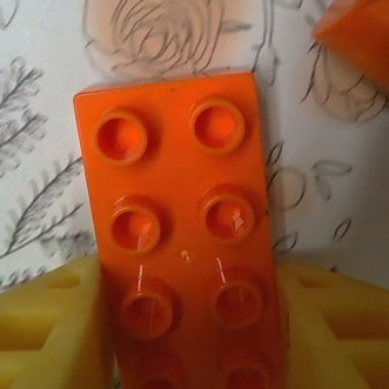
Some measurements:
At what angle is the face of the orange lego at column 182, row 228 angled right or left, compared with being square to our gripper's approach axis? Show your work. Normal (right, down, forward): (0.02, 0.32, -0.95)
Fingers: (-0.02, -0.59, 0.81)
Result: 0°
